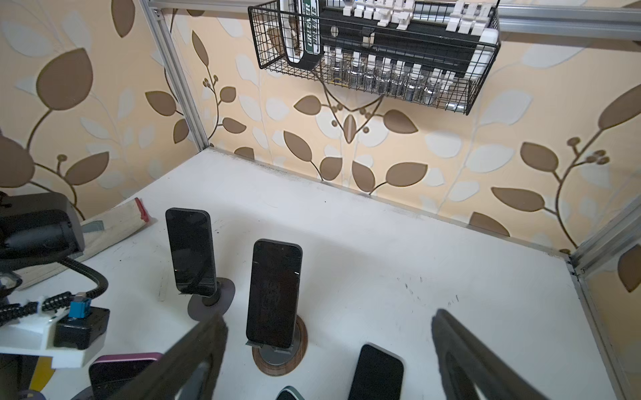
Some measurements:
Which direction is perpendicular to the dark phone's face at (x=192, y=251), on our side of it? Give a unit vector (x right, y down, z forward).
x=-0.09, y=0.30, z=-0.95

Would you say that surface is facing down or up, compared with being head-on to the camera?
down

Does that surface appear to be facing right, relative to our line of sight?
no

